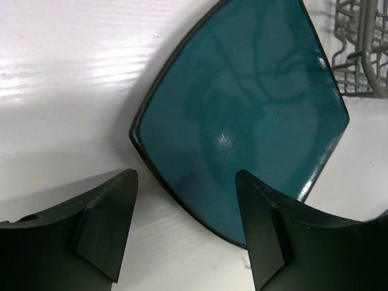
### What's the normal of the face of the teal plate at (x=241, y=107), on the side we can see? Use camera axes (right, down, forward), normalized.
[0.53, 0.12, -0.84]

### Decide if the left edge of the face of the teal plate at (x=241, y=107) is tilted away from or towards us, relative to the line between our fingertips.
towards

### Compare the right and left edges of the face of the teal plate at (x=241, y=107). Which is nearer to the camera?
left

